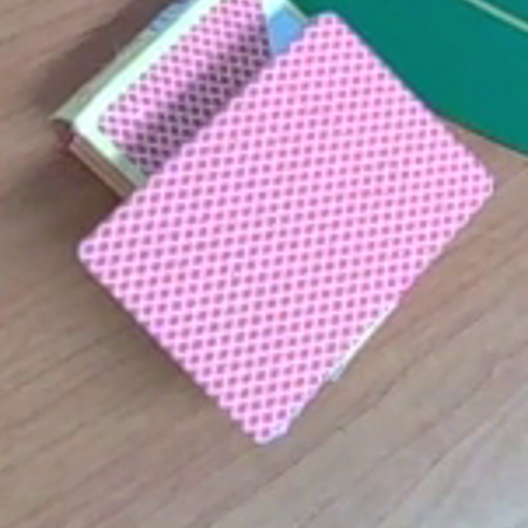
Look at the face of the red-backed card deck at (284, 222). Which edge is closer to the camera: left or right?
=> left
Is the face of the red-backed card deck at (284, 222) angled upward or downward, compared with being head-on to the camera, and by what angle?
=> up by 7°
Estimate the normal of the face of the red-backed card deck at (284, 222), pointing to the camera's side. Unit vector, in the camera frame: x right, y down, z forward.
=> x=0.27, y=-0.09, z=-0.96
